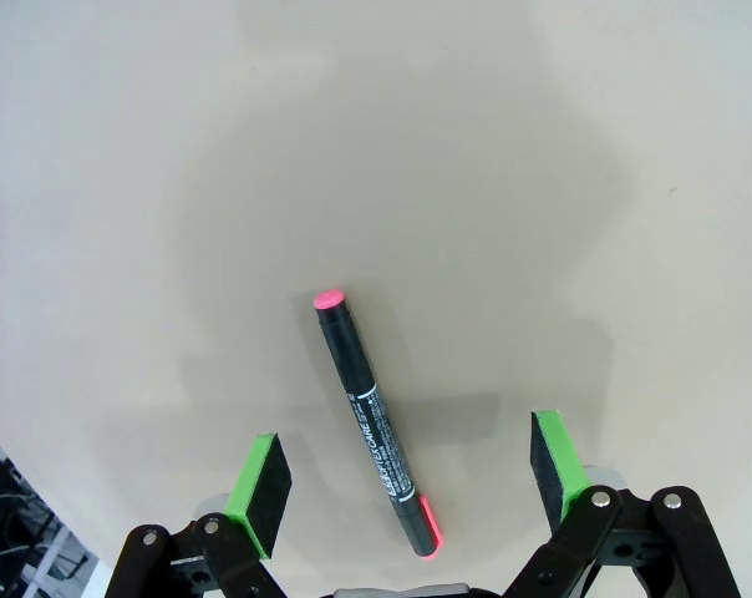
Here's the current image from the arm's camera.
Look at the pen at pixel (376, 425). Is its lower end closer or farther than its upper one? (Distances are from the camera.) farther
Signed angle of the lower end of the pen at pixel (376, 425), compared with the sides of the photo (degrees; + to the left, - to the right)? -22
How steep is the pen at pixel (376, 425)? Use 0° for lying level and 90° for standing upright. 0°
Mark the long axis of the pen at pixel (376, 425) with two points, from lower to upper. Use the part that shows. (431, 558) and (324, 291)
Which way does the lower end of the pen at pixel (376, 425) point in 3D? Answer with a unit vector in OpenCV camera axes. [0.28, 0.88, 0.39]
